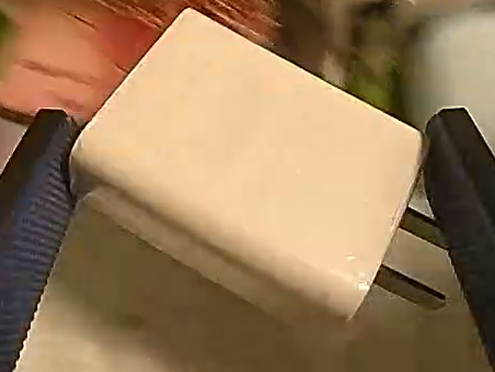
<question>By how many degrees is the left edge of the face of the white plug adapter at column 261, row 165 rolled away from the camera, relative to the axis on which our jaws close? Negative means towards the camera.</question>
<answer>-8</answer>
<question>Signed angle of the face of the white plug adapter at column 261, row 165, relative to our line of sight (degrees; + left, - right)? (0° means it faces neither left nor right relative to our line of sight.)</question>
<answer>-11</answer>
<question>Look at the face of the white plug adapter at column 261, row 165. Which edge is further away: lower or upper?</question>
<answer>Upper</answer>
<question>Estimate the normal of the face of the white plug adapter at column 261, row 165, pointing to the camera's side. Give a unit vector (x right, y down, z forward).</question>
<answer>(0.14, -0.45, -0.88)</answer>
